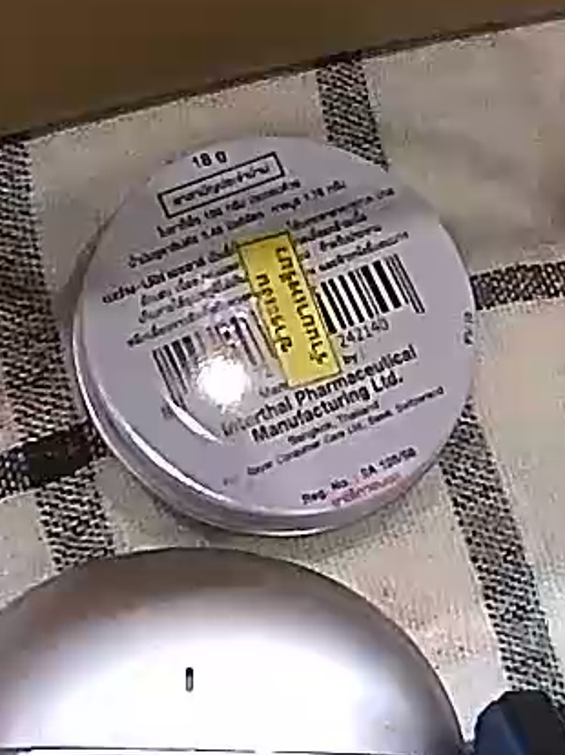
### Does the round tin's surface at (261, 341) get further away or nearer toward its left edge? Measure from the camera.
nearer

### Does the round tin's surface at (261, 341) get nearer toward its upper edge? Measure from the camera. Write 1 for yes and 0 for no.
0

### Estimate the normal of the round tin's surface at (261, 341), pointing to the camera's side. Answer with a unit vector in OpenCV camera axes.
[0.16, -0.23, -0.96]

